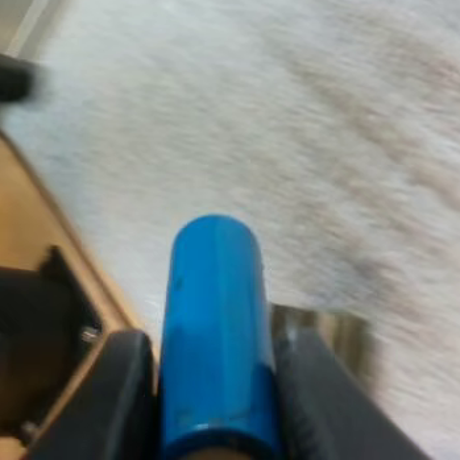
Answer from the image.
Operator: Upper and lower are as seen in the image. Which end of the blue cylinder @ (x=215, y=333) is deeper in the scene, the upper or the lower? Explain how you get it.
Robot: Ends: lower (x=218, y=459); upper (x=213, y=215)
Axis, upper to lower (right, down, forward): [0.03, 0.43, -0.90]
Result: The upper end
